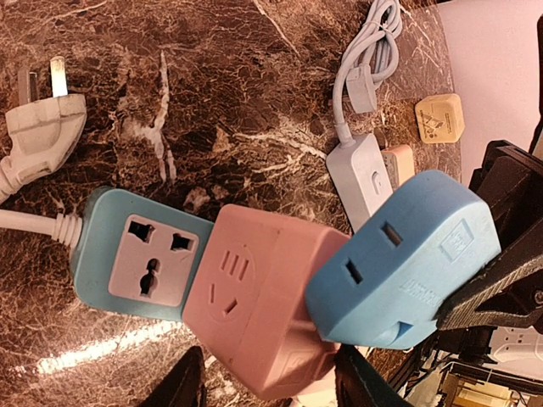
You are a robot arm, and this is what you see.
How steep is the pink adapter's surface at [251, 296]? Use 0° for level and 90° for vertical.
88 degrees
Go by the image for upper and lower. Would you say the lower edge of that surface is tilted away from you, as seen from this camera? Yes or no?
no
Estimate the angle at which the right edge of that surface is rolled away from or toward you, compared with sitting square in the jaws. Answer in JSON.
{"direction": "toward", "degrees": 44}
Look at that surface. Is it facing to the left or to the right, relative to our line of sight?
left
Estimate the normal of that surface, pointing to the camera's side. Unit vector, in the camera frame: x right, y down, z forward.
x=-0.69, y=-0.31, z=-0.66
